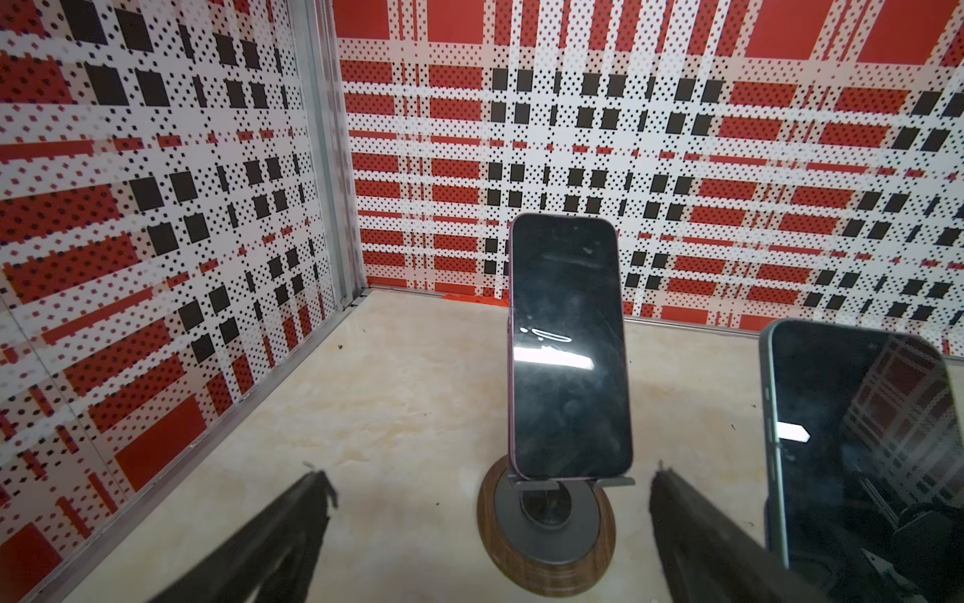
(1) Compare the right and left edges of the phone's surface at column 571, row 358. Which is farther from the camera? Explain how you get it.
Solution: Normal (right, down, forward): x=0.11, y=-0.20, z=-0.97
Result: Right.
